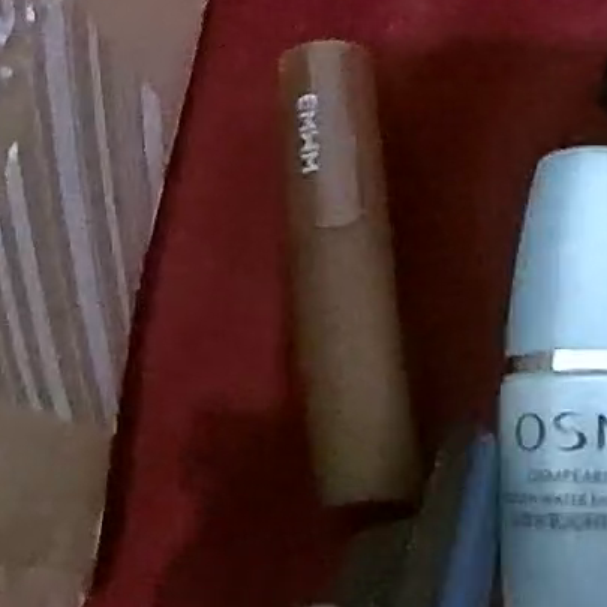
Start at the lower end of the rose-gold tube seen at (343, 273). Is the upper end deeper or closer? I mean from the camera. deeper
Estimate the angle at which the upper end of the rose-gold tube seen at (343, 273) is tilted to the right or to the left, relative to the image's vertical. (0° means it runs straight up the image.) 5 degrees left
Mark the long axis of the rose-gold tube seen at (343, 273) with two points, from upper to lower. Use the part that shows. (327, 40) and (370, 505)
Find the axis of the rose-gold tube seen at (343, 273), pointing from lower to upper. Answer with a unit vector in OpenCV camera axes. (-0.08, -0.98, 0.16)
